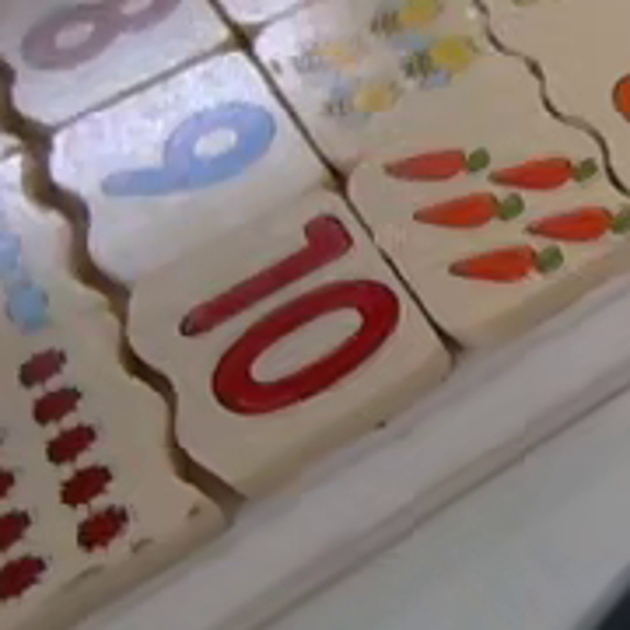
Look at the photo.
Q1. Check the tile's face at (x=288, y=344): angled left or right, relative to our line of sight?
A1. Left

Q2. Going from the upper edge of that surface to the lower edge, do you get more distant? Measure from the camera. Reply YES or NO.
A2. NO

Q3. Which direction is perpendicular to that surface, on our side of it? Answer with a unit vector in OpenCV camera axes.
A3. [-0.43, -0.60, -0.67]

